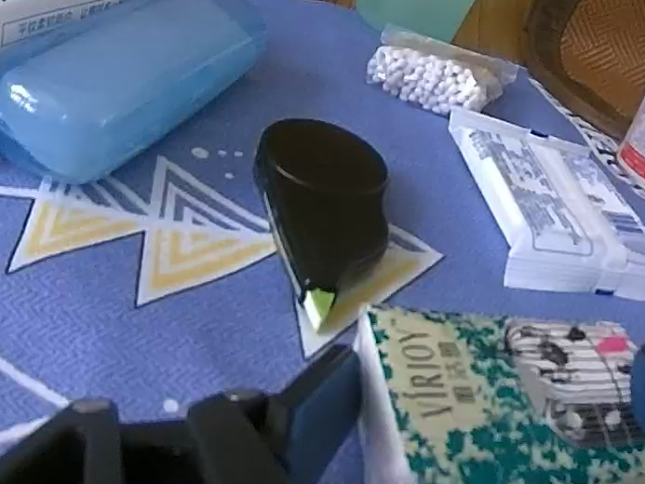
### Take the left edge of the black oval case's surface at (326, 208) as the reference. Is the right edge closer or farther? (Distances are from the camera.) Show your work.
Normal (right, down, forward): x=0.29, y=-0.73, z=-0.62
Result: Farther.

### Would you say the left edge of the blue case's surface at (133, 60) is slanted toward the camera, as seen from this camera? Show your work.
Normal (right, down, forward): x=0.49, y=-0.66, z=-0.57
Result: Yep.

